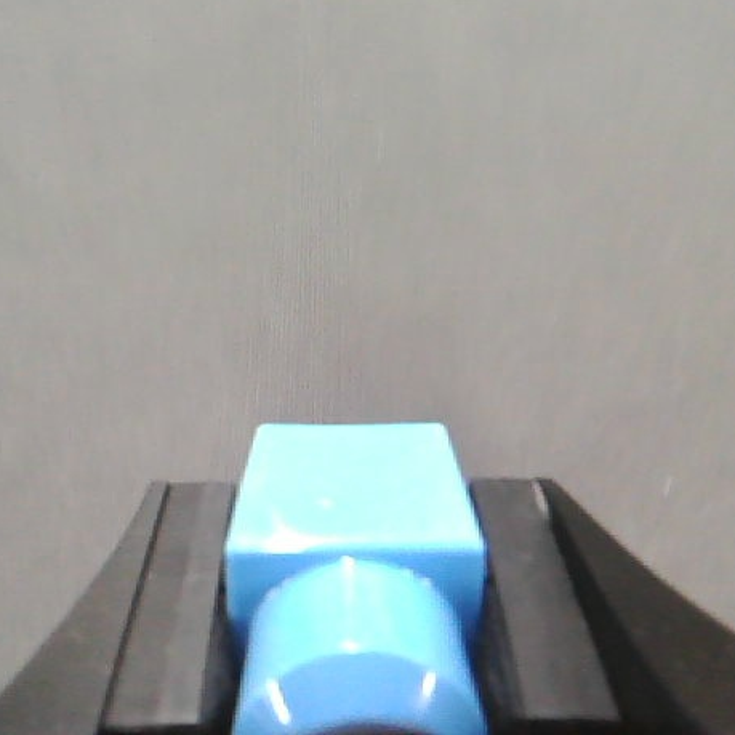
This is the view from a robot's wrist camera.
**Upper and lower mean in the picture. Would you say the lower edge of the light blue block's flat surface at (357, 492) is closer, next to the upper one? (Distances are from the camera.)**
Yes

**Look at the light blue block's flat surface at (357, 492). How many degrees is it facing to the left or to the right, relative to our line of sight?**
To the right by 1 degree

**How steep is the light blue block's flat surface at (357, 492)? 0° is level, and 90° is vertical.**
29 degrees

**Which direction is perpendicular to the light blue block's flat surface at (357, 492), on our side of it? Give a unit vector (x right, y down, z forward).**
(0.02, -0.90, -0.43)

